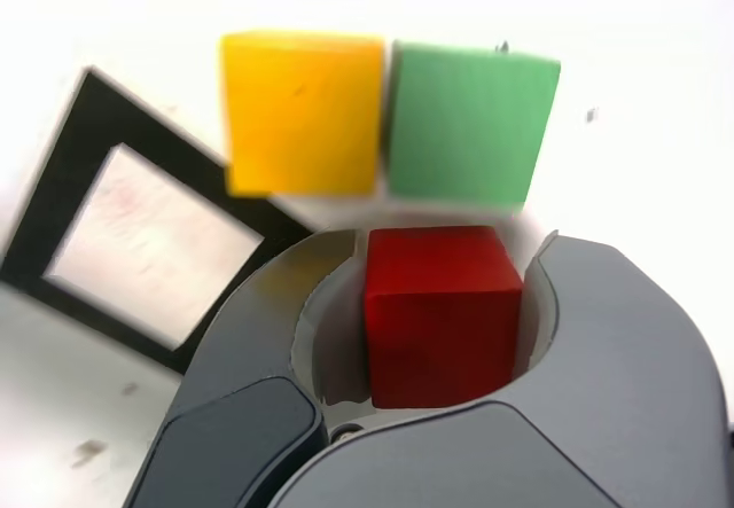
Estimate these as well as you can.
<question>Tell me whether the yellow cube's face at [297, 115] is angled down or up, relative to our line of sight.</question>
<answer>Down</answer>
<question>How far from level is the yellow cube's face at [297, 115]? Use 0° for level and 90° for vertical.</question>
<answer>3°</answer>
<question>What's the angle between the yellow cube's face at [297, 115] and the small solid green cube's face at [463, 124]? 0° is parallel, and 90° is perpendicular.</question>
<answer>3°</answer>
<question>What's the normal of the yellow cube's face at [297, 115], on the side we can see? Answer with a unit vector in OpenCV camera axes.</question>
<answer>x=0.05, y=0.43, z=-0.90</answer>
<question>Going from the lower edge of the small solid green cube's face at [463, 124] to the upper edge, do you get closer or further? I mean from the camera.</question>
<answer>Closer</answer>
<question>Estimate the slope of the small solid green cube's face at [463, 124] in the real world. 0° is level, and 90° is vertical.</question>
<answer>2°</answer>
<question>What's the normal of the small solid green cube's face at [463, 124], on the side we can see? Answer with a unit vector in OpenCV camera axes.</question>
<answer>x=-0.01, y=0.44, z=-0.90</answer>
